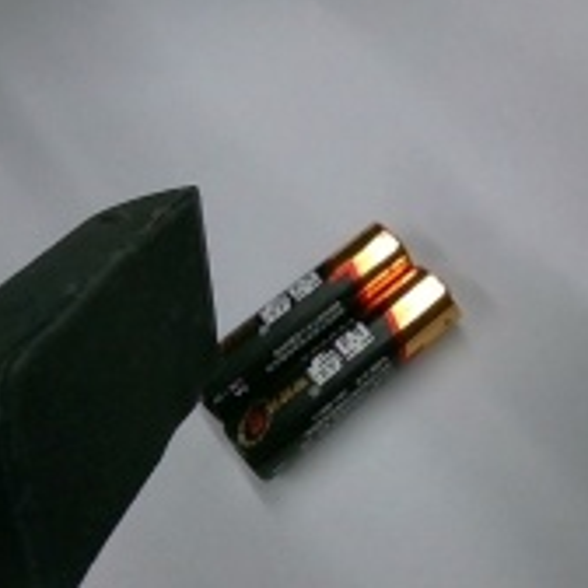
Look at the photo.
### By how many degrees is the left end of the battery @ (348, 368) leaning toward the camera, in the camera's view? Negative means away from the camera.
-2

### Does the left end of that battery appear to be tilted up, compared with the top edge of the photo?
No.

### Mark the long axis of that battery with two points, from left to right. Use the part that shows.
(239, 449) and (447, 293)

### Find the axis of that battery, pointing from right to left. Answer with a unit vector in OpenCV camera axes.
[-0.82, 0.58, 0.04]

